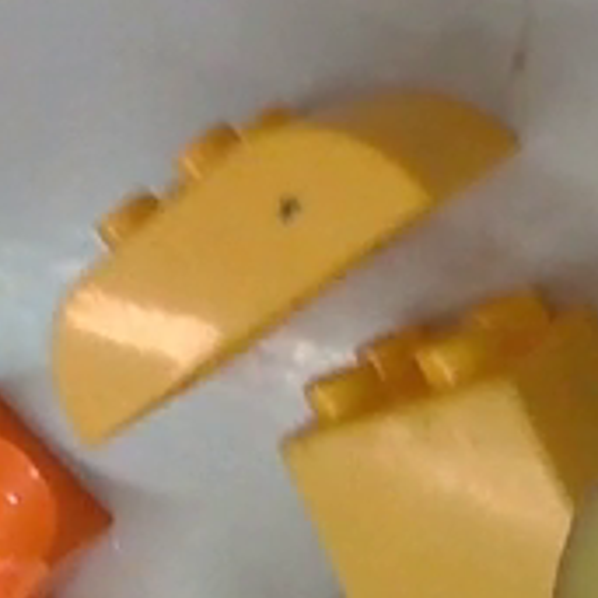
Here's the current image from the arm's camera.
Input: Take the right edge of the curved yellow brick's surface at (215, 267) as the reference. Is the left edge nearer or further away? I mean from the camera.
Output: further away
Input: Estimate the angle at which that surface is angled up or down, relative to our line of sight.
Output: down by 17°
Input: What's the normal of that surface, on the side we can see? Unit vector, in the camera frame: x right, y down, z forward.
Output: x=-0.41, y=0.28, z=-0.87
